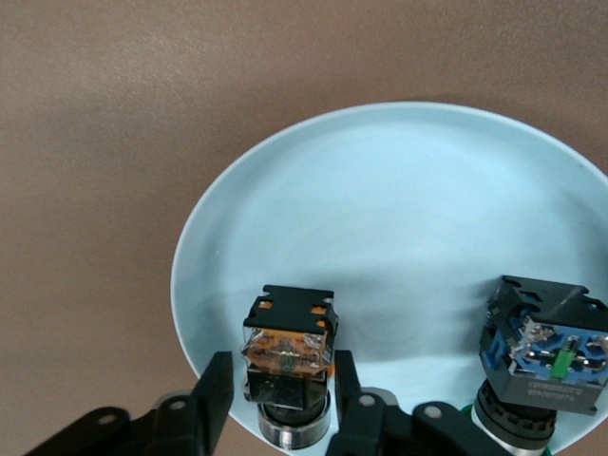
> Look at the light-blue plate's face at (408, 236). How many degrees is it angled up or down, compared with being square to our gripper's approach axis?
Down by 21 degrees.
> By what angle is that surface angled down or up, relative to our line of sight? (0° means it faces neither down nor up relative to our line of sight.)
Down by 27 degrees.
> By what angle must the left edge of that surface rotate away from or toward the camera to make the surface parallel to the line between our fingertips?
Turn it toward the camera by 10 degrees.
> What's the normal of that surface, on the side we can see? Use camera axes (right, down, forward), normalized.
x=-0.17, y=0.43, z=-0.89
